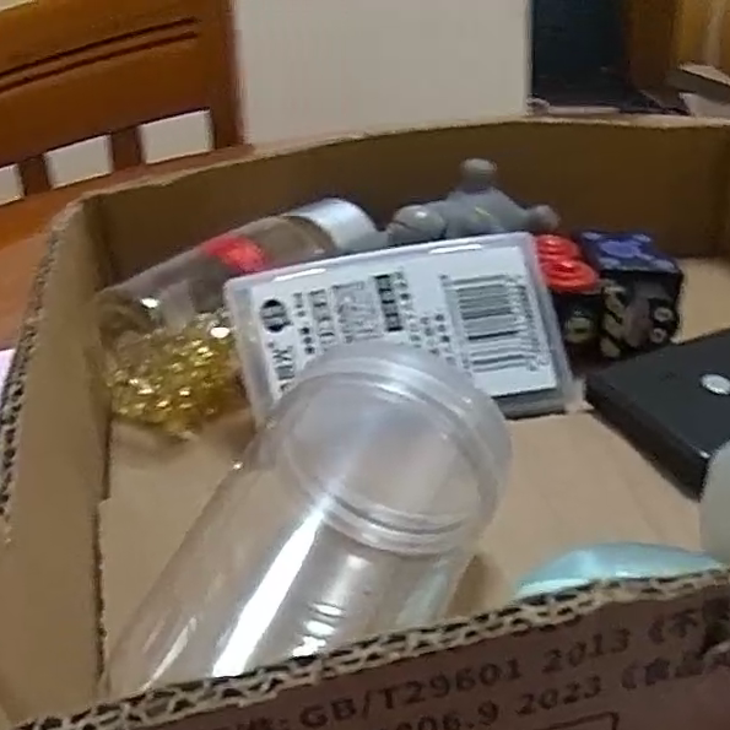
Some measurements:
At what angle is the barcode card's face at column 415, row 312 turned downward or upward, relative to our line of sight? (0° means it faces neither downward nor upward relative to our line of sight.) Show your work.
Normal (right, down, forward): [0.12, -0.28, -0.95]
Result: upward by 20 degrees

